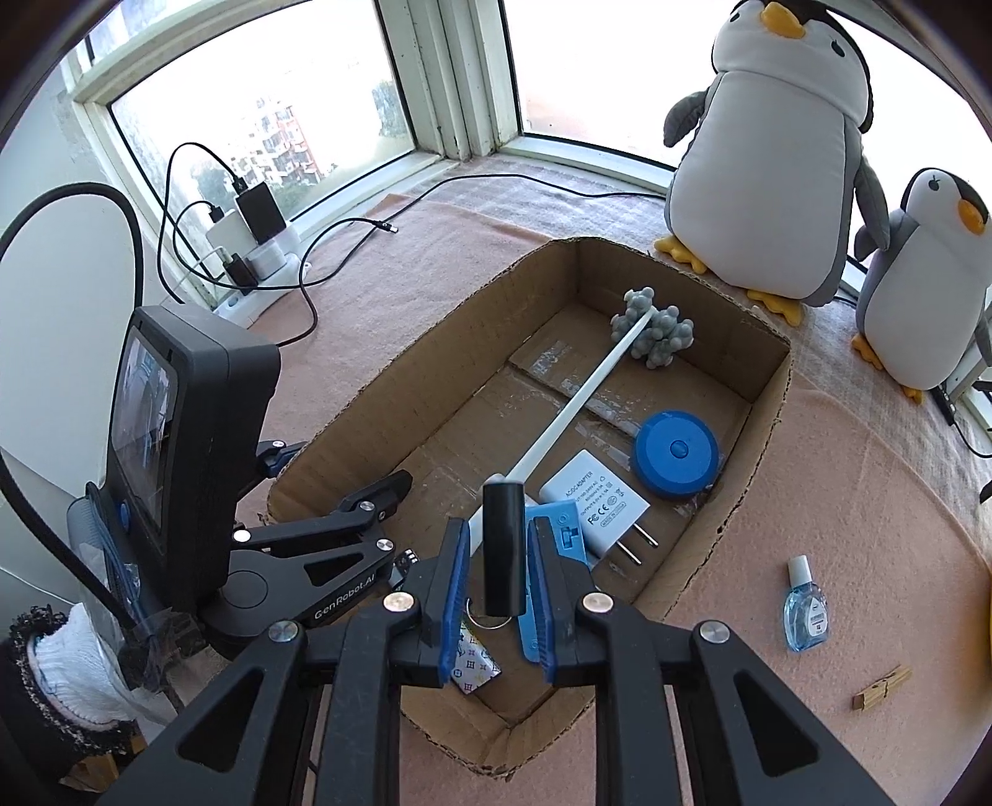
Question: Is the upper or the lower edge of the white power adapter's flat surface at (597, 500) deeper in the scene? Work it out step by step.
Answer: Normal (right, down, forward): x=-0.17, y=-0.56, z=-0.81
Result: upper

